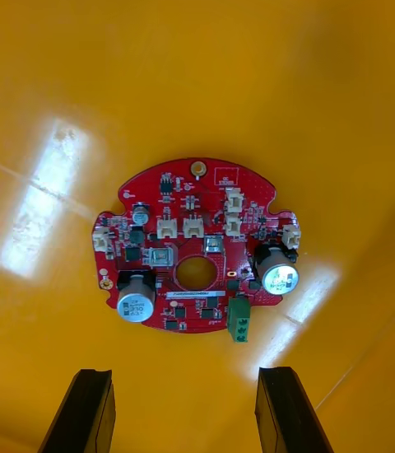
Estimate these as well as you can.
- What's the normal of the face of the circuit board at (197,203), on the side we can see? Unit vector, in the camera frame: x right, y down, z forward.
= (0.07, 0.43, -0.90)
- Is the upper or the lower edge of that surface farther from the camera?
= Lower
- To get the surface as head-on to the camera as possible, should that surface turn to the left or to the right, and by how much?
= Turn it left by 4 deg
